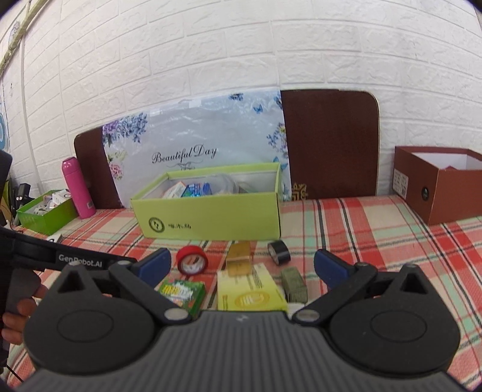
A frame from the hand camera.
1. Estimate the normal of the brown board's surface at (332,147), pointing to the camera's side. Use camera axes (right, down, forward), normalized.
x=-0.18, y=0.38, z=-0.91
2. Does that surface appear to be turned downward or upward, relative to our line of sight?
Down
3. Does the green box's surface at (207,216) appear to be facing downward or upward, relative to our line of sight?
Down
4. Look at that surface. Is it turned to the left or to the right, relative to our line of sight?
Left
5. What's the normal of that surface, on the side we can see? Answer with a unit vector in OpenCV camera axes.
x=-0.19, y=0.45, z=-0.87
